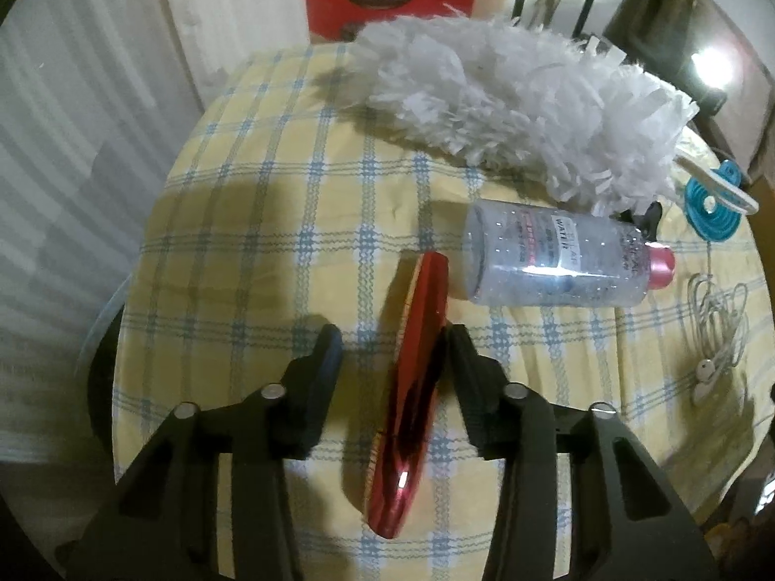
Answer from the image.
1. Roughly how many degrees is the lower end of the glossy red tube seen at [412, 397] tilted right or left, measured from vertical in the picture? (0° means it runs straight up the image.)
11 degrees left
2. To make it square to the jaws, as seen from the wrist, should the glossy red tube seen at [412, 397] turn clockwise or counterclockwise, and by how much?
Turn it 14 degrees counterclockwise
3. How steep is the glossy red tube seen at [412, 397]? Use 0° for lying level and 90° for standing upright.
2 degrees
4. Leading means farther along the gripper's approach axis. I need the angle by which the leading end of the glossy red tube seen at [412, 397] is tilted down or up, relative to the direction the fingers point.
48 degrees up
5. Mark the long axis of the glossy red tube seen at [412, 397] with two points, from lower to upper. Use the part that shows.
[381, 538] and [436, 252]
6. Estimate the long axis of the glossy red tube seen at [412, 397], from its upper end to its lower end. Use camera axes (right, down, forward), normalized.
(-0.19, 0.92, -0.34)
